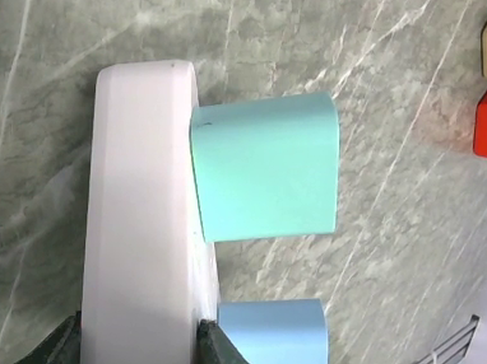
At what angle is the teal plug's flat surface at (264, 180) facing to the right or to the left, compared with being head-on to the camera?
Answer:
To the right by 5°
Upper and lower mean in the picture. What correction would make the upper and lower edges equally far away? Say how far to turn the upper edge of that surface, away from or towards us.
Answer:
Turn it away from us by 22°
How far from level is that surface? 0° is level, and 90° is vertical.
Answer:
47°
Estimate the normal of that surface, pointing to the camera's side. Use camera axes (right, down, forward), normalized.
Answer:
x=0.04, y=0.38, z=-0.92
